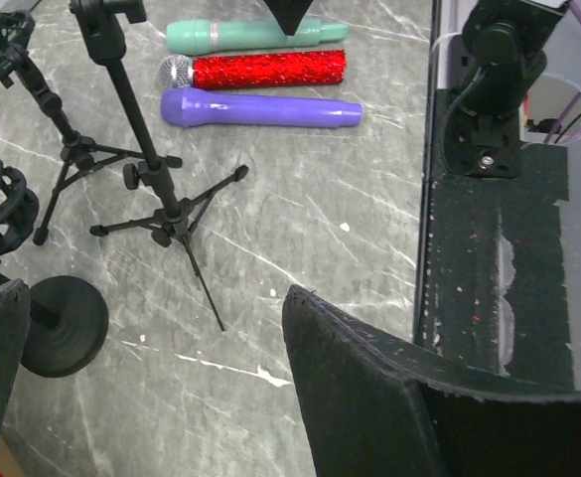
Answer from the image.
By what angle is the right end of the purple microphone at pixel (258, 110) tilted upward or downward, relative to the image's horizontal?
2° down.
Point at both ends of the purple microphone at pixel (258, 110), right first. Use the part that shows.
(362, 115) and (161, 106)
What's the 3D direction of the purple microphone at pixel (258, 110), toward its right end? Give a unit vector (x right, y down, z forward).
(0.99, 0.09, 0.10)
